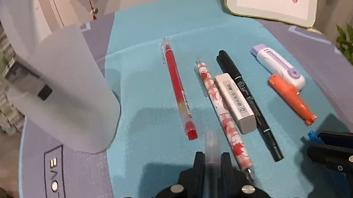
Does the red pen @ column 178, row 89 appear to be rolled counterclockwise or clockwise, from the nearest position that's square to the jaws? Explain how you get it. Ends: upper column 164, row 38; lower column 193, row 139
Axis, lower to upper (right, down, forward): x=-0.22, y=-0.78, z=0.58
Fingers: x=0.21, y=-0.16, z=0.96
Result: counterclockwise
